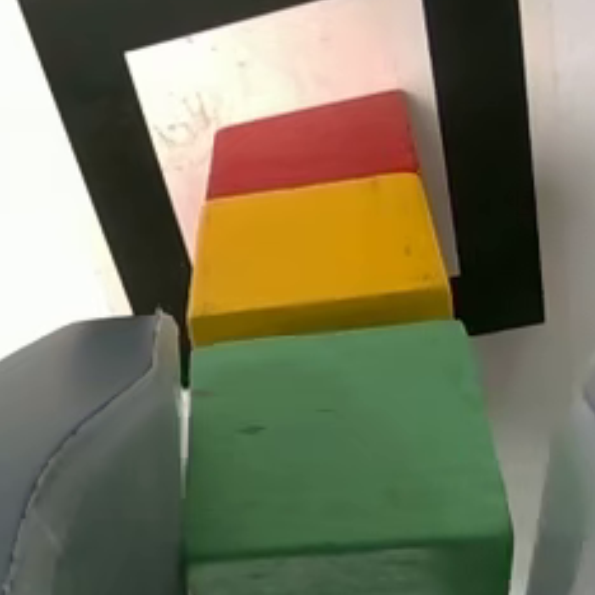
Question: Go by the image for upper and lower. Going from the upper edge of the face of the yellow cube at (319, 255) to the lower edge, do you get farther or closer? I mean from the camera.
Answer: Closer.

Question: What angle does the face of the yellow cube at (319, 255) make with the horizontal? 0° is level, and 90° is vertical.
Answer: 89°.

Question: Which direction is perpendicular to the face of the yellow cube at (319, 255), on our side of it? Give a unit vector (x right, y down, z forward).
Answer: x=-0.14, y=-0.85, z=-0.51

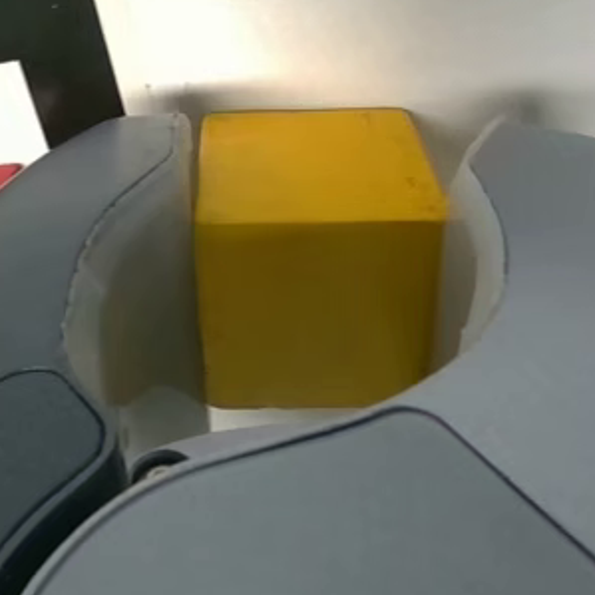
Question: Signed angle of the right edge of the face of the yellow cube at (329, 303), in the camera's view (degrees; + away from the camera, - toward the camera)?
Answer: 6

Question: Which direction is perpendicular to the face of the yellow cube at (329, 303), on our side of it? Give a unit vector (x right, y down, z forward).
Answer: x=0.05, y=0.55, z=-0.83

